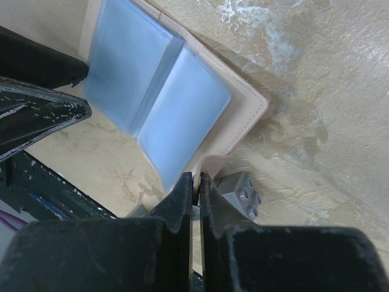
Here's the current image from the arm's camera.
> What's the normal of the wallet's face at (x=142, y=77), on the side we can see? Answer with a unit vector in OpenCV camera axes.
x=-0.44, y=0.33, z=-0.83
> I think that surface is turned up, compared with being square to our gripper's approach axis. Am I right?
yes
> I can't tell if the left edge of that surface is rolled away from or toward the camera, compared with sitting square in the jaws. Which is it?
away from the camera
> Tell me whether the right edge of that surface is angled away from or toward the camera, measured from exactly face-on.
toward the camera
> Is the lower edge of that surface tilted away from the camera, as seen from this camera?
yes
